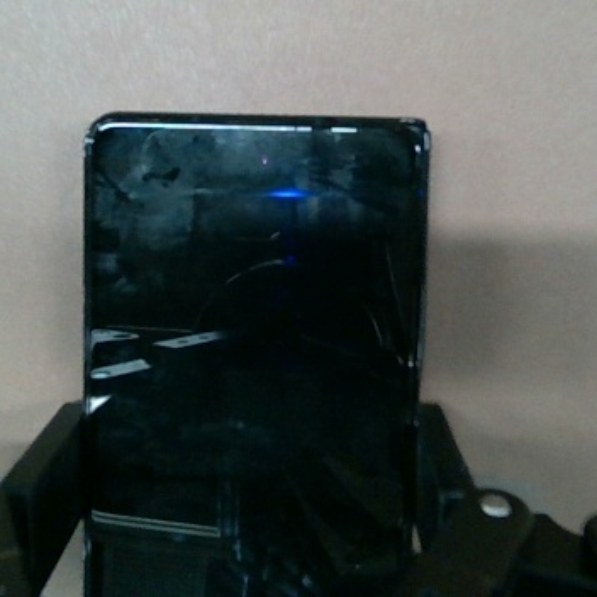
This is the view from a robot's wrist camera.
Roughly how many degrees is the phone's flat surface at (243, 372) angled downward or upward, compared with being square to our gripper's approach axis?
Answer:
5 deg upward
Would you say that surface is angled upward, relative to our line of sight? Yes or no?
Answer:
no
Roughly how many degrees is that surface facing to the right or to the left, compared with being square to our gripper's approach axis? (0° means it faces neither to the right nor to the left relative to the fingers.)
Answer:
3 deg to the left
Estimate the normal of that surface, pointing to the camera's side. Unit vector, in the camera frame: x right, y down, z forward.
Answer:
(-0.05, 0.19, -0.98)
